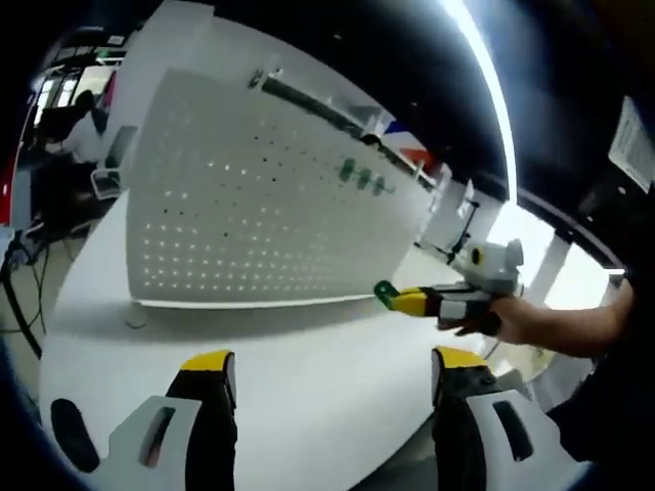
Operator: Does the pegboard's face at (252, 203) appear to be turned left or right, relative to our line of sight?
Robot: right
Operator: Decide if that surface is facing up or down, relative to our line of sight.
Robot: down
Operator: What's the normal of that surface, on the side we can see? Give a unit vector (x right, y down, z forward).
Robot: x=0.54, y=0.48, z=-0.69
